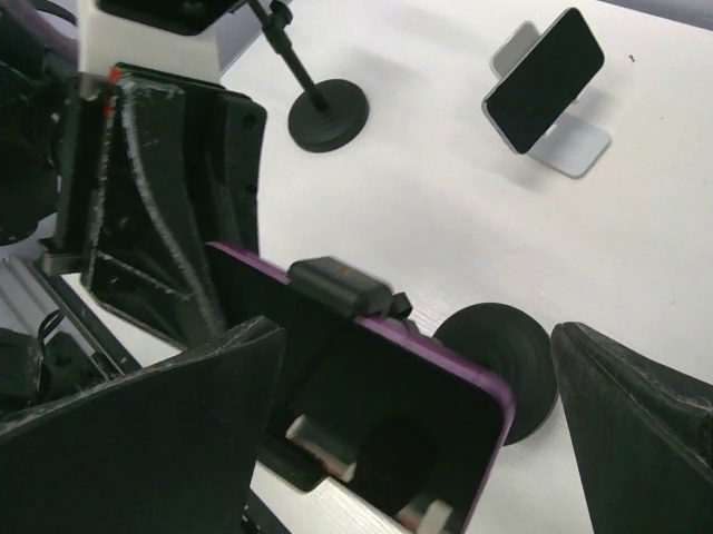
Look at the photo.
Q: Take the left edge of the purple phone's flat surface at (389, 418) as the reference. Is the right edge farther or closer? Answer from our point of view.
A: Closer
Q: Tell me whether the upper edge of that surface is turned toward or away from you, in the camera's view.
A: Toward me
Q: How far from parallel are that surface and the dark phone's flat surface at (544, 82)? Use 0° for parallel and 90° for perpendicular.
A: 50°
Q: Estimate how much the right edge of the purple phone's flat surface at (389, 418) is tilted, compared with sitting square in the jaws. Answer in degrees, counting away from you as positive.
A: -23
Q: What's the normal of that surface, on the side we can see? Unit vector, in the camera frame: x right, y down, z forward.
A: (-0.51, 0.11, -0.85)
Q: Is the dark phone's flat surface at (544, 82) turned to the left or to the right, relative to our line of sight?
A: To the right
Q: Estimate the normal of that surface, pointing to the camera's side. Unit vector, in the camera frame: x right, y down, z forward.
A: (0.33, 0.25, -0.91)
